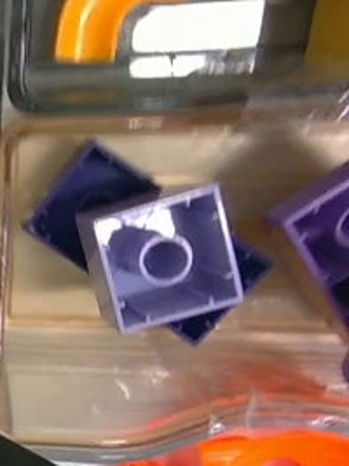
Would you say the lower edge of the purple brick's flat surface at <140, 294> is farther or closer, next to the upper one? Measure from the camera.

farther

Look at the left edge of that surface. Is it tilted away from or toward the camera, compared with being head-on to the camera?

toward the camera

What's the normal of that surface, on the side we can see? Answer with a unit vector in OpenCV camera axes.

x=0.33, y=0.14, z=-0.93

